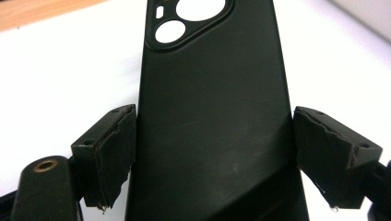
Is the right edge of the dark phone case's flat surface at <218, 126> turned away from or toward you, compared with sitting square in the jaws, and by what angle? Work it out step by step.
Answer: Normal (right, down, forward): (0.00, -0.24, -0.97)
Line between the fingertips: (1.00, 0.00, 0.00)
Result: 0 deg
